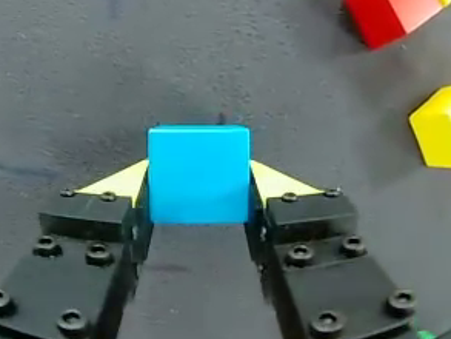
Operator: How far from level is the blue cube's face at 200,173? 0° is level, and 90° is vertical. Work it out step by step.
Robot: Normal (right, down, forward): (0.08, 0.22, -0.97)
Up: (0.13, 0.13, -0.98)
Result: 6°.
